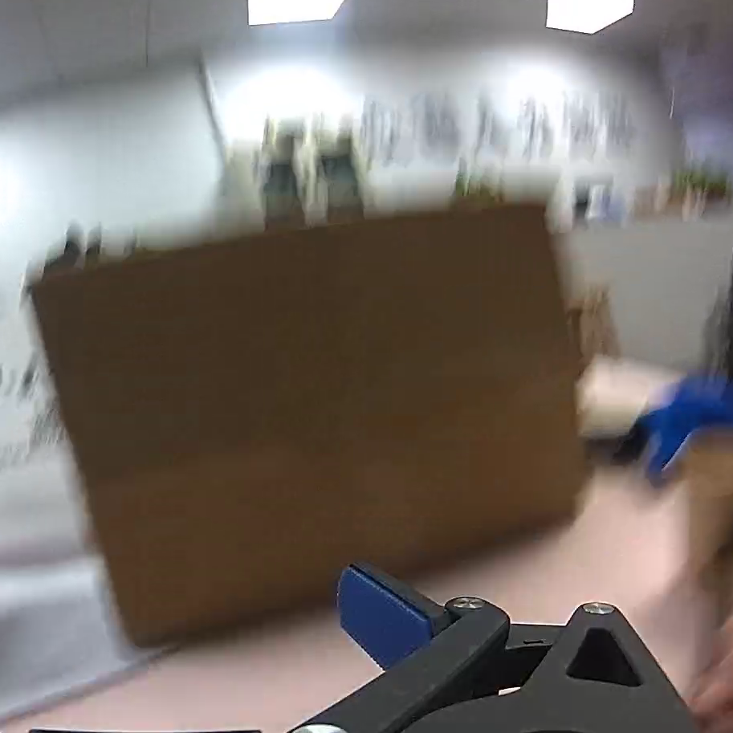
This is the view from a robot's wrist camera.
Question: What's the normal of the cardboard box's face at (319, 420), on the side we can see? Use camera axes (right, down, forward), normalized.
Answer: (0.38, 0.10, -0.92)

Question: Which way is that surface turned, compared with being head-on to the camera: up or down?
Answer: Down.

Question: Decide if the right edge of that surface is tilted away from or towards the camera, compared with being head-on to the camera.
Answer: Away.

